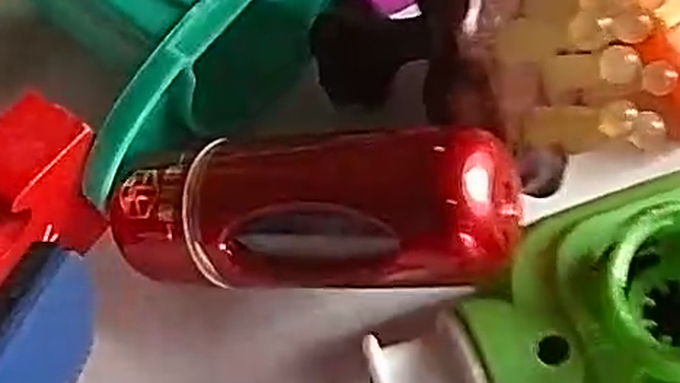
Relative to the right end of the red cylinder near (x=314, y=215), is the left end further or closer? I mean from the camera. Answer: further
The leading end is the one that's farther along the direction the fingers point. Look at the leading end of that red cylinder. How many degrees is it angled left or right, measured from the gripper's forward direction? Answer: 73 degrees left
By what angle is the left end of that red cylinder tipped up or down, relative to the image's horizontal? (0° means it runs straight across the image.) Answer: 1 degree down
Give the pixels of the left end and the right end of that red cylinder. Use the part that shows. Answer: (x=107, y=216) and (x=521, y=206)
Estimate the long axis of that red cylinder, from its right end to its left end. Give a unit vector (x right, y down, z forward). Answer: x=-0.91, y=0.04, z=0.42
